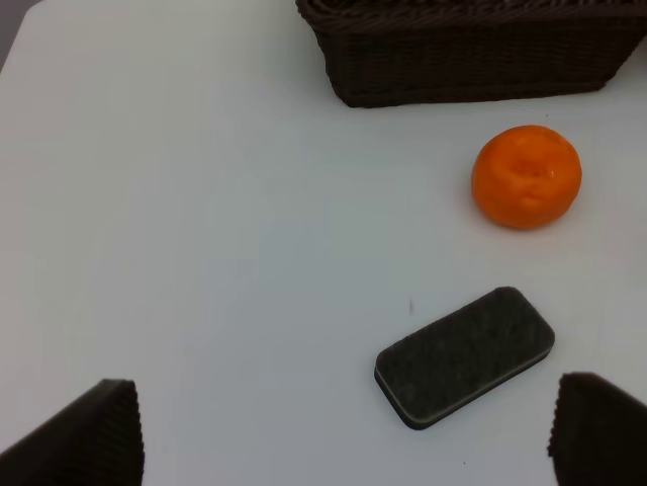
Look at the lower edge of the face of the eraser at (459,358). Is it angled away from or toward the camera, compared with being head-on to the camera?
Toward
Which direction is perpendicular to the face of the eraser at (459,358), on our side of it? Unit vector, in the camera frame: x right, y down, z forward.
[0.00, -0.56, -0.83]
